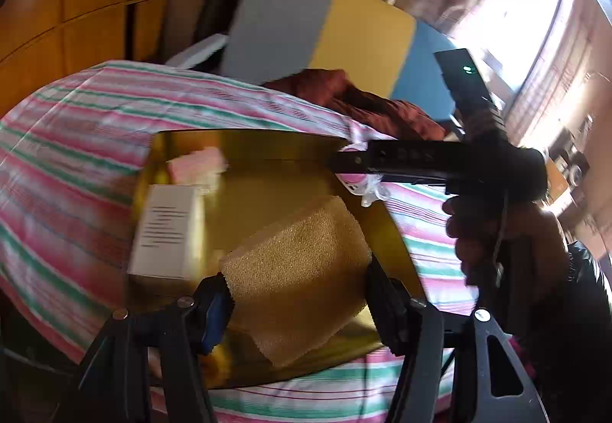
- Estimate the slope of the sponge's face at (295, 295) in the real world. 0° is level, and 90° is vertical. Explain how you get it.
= Normal (right, down, forward): [0.20, -0.11, -0.97]
Up: [0.29, -0.58, -0.76]
Result: 30 degrees.
